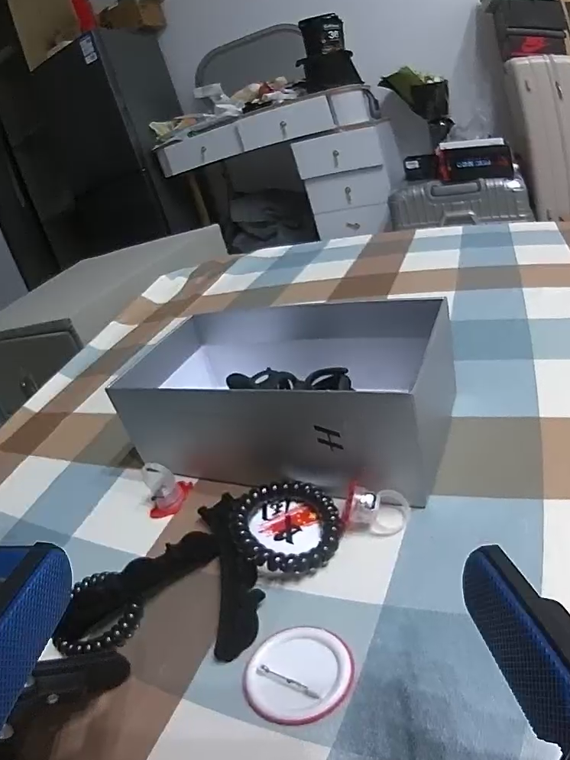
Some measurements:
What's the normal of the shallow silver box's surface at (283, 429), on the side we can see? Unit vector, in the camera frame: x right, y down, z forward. x=-0.42, y=0.53, z=-0.73
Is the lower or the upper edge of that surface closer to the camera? Upper.
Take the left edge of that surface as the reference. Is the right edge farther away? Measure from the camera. No.
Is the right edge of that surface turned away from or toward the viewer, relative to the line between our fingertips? Toward.
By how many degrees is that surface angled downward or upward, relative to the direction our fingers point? Down by 25 degrees.
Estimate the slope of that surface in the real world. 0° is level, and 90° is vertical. 89 degrees.
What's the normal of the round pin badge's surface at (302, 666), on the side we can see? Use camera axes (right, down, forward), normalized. x=-0.26, y=-0.84, z=-0.48
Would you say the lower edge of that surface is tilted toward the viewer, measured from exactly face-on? Yes.
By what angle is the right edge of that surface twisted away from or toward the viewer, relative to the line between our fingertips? Toward by 16 degrees.
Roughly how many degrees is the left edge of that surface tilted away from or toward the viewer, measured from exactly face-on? Away by 14 degrees.
